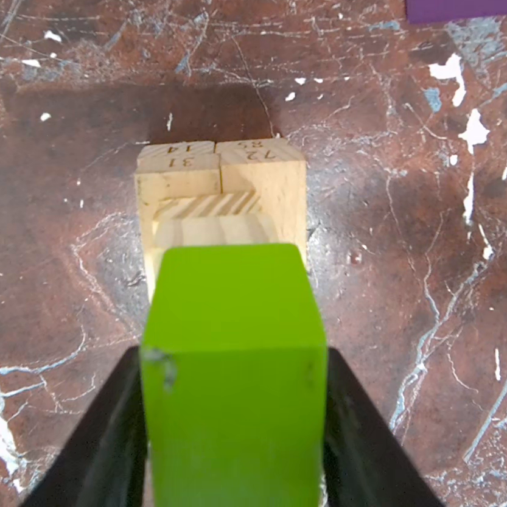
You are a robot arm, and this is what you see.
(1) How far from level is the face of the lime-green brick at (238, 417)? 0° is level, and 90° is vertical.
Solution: 2°
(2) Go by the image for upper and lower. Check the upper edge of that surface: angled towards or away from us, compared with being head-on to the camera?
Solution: towards
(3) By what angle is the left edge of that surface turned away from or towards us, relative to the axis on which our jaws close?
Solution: 0°
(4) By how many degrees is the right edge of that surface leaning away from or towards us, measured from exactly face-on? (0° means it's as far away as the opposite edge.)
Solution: away by 2°
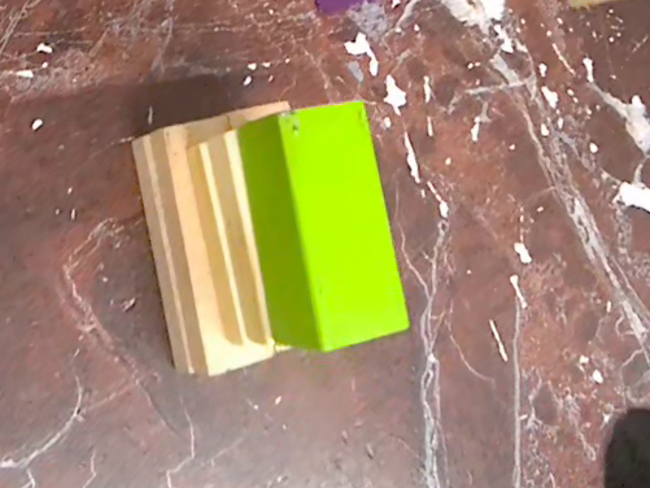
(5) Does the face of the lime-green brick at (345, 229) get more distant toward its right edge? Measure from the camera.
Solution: yes
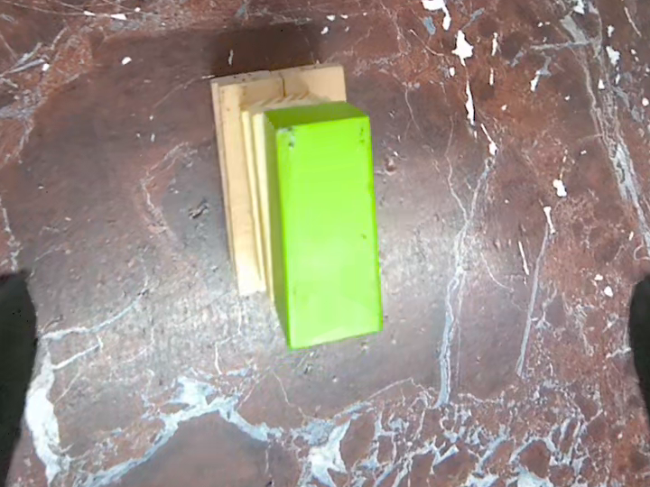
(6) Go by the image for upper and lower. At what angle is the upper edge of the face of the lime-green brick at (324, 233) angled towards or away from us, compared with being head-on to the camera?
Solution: towards by 19°
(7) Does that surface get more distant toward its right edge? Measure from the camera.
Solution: yes
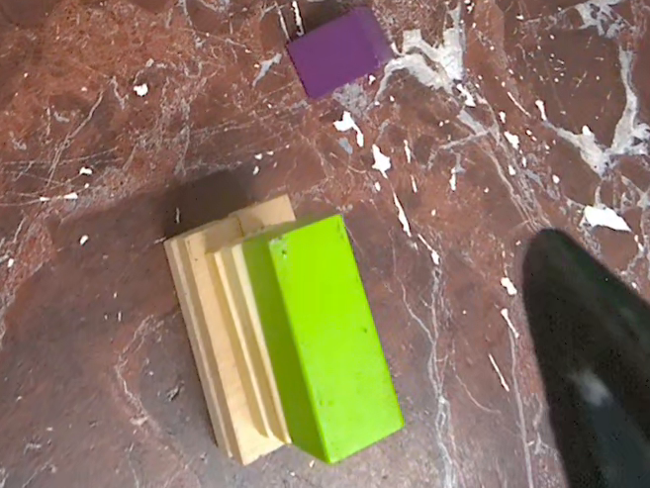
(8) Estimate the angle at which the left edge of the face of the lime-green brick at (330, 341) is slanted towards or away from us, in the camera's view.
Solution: towards by 25°
